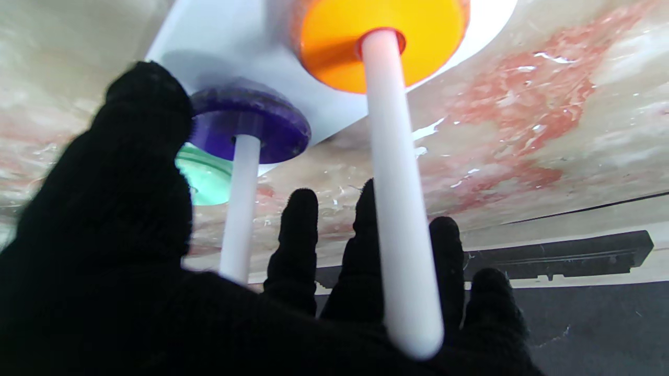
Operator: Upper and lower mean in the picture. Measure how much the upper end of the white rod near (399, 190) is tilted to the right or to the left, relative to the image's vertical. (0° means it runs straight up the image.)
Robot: Left by 8°
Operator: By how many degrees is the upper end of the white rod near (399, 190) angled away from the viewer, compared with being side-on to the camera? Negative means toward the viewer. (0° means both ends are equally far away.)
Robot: 18
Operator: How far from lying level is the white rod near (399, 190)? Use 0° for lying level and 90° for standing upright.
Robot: 84°
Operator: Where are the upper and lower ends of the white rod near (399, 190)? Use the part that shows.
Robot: (377, 30) and (421, 359)
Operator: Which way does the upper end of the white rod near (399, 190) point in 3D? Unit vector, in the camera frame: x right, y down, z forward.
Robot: [-0.07, -0.96, 0.27]
